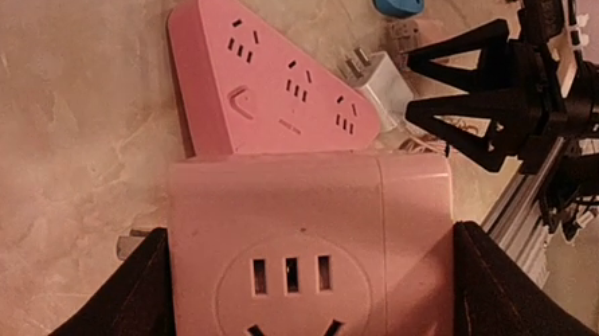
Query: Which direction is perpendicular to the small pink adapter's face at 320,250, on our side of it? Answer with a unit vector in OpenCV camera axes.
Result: [0.11, 0.05, -0.99]
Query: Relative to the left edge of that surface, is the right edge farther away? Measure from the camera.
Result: Yep
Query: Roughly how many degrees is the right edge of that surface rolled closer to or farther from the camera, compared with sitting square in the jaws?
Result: Farther from the camera by 8 degrees
